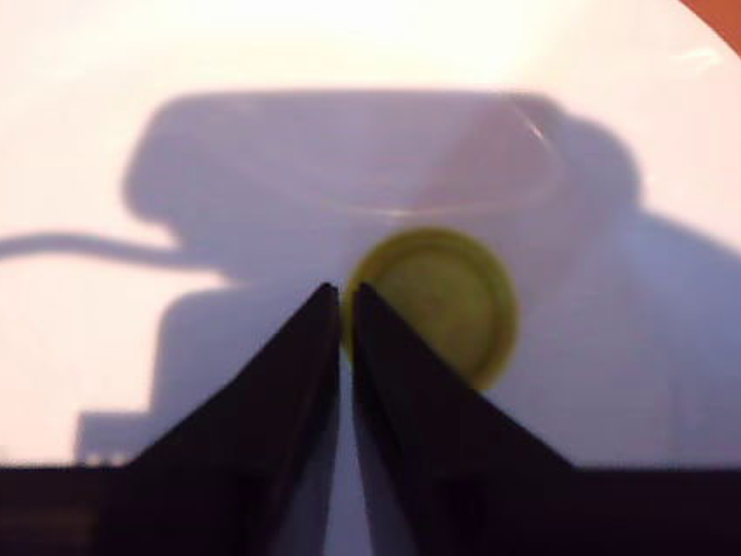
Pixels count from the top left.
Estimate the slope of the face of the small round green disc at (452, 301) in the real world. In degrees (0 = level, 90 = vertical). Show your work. Normal (right, down, forward): (-0.05, -0.15, -0.99)
Up: (-0.01, -0.21, -0.98)
Result: 4°
